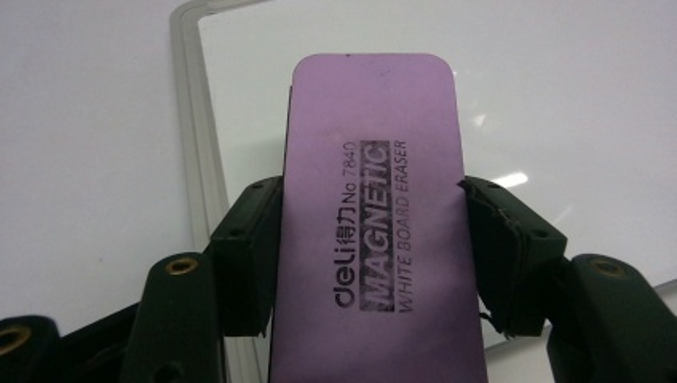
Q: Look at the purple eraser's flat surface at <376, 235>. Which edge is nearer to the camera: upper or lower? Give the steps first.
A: Normal (right, down, forward): [-0.02, -0.35, -0.94]
Result: Lower
